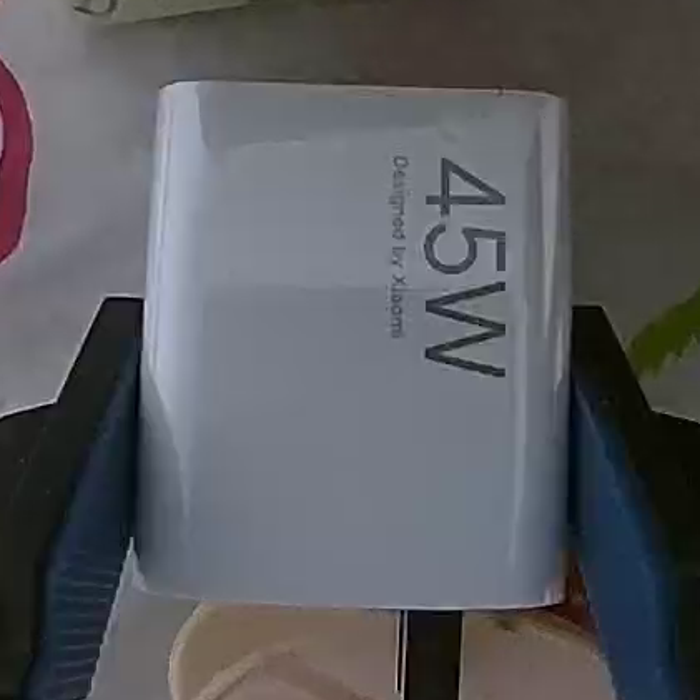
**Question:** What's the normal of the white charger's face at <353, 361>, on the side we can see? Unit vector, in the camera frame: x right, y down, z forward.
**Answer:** x=-0.03, y=-0.03, z=-1.00

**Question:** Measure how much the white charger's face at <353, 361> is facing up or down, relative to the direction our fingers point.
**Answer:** up by 33°

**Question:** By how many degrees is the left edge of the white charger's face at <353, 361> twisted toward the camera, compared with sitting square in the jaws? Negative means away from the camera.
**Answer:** -3

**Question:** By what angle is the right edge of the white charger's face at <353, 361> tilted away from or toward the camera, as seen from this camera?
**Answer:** toward the camera by 1°

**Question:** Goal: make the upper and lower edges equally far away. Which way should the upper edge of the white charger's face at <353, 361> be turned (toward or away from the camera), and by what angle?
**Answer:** turn it toward the camera by 1°

